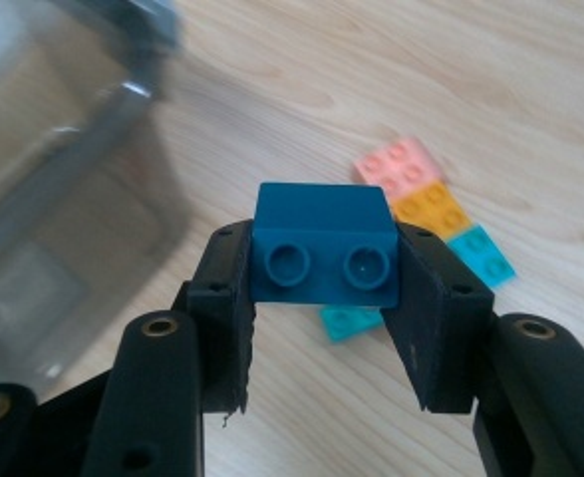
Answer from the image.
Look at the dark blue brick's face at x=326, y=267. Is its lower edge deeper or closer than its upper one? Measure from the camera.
deeper
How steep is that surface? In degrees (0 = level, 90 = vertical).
28°
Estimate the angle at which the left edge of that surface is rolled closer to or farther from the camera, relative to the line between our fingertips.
farther from the camera by 4°
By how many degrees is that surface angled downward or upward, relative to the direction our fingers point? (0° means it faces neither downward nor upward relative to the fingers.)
upward by 10°
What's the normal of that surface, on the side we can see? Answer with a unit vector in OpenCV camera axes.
[-0.03, 0.13, -0.99]
